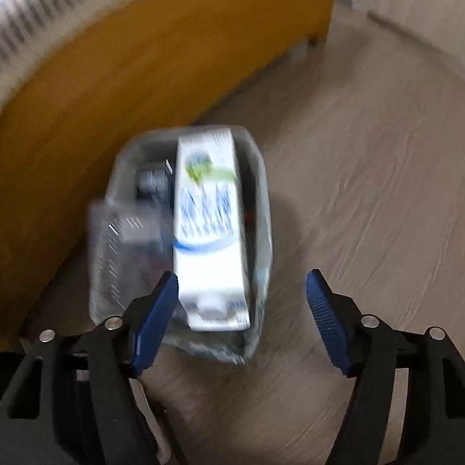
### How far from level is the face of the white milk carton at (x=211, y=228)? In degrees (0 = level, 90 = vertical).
2°

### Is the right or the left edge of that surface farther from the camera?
left

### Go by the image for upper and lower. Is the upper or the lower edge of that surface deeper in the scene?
upper

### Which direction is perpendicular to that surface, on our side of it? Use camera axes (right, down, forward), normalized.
(-0.14, -0.29, -0.95)

